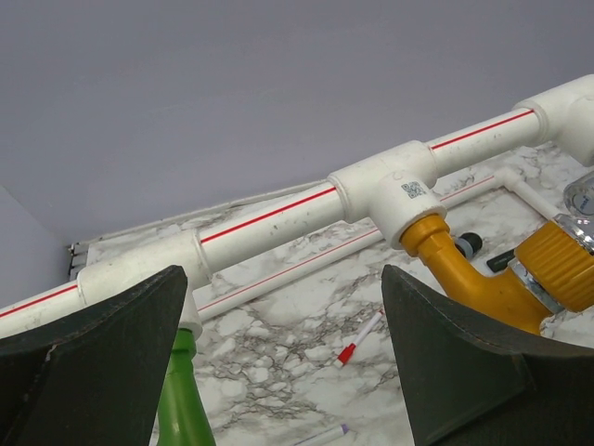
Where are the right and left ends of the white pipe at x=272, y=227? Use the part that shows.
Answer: x=340, y=200 and x=203, y=254
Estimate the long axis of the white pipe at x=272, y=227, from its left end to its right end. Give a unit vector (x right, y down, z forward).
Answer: (0.91, -0.36, 0.22)
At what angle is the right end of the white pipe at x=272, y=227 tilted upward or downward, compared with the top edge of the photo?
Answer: 21 degrees upward
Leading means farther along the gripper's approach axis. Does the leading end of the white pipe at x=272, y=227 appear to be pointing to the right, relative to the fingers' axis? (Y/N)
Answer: Y
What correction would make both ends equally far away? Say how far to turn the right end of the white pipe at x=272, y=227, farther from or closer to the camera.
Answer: Turn it 9 degrees closer to the camera
